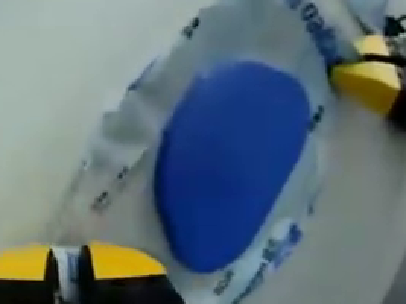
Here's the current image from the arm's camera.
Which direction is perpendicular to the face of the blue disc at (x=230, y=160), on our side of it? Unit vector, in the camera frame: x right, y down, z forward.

[0.55, 0.07, -0.83]

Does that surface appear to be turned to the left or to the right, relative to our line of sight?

right

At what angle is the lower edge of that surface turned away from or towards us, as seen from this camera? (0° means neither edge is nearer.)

away by 6 deg

